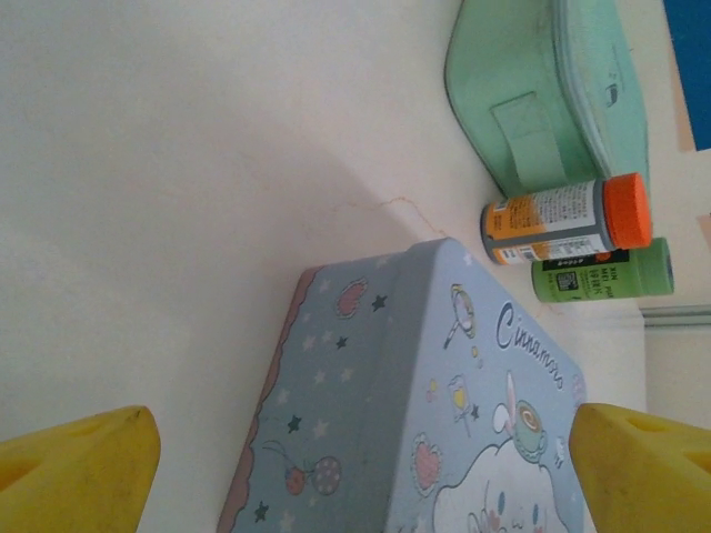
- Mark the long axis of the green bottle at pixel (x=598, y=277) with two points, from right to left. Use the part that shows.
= (x=673, y=268) and (x=533, y=285)
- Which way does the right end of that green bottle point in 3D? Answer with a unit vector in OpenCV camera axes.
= x=0.73, y=-0.15, z=-0.67
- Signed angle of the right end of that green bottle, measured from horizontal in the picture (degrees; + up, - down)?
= 7
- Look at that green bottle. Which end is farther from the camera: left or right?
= left
